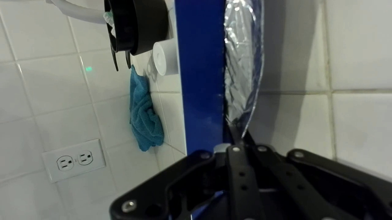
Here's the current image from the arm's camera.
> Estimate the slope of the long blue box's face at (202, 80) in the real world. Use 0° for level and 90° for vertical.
69°
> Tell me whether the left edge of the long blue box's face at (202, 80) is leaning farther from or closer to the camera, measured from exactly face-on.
closer to the camera
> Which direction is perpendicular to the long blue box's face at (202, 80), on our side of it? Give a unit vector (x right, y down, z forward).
(0.14, 0.24, -0.96)
